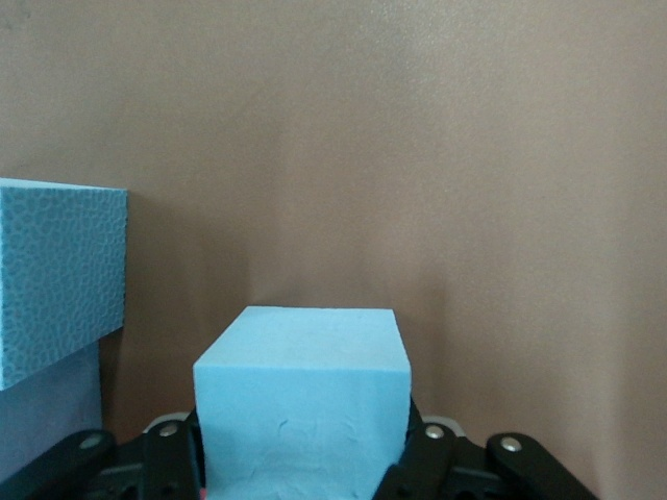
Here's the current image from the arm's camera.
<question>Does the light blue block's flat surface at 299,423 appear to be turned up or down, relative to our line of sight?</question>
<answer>down</answer>
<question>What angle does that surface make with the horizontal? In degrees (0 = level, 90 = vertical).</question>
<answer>4°</answer>
